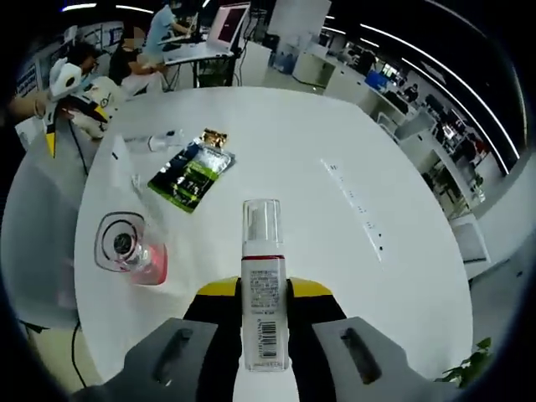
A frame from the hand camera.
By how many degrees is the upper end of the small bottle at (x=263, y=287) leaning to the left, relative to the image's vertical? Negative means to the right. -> 2
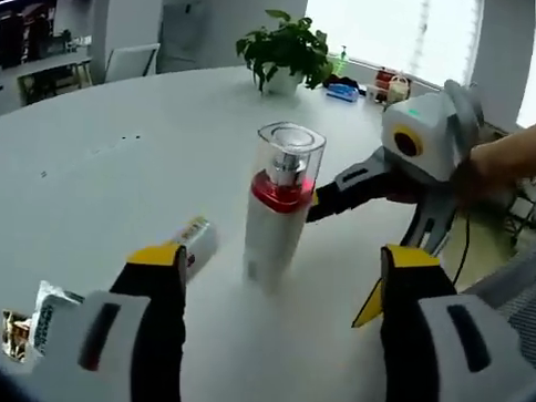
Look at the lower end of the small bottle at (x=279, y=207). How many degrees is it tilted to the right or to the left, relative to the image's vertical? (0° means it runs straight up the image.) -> to the left by 13 degrees
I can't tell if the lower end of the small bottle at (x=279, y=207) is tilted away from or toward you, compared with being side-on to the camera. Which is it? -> away from me
